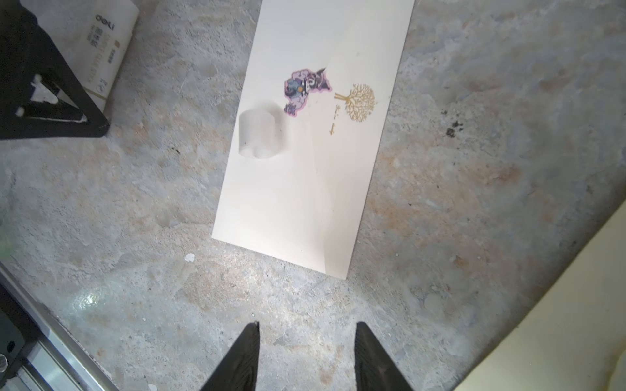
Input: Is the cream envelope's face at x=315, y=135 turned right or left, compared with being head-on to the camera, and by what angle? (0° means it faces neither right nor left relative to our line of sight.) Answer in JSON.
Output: {"direction": "left", "degrees": 6}
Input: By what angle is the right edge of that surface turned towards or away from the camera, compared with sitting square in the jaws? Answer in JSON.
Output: {"direction": "towards", "degrees": 9}
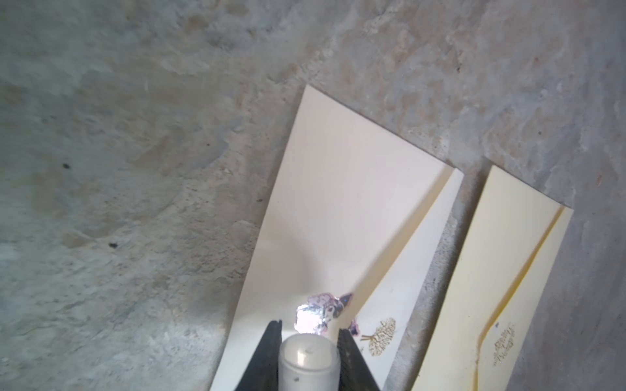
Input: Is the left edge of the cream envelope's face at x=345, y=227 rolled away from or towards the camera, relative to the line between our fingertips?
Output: towards
